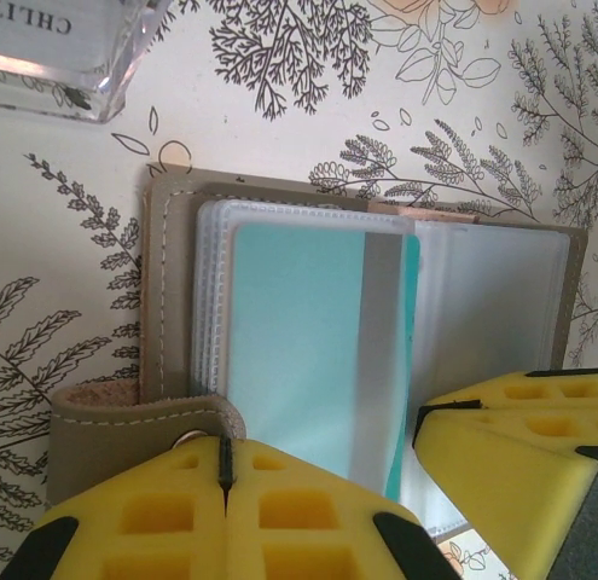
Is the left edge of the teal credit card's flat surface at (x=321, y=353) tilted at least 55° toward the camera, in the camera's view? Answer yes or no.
No

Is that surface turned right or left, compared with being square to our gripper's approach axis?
Right

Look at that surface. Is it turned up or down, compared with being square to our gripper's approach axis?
Up

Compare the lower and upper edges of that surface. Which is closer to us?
Upper

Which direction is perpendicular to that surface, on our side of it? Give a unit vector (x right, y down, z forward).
(0.61, 0.11, -0.78)

